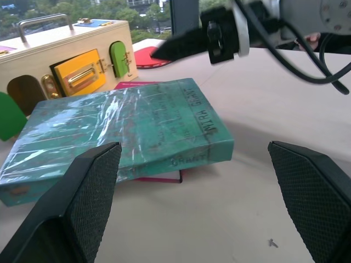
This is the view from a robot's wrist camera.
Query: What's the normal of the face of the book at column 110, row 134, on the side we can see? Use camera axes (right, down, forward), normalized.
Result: [-0.05, -0.78, -0.63]
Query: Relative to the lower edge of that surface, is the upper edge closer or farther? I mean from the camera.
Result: farther
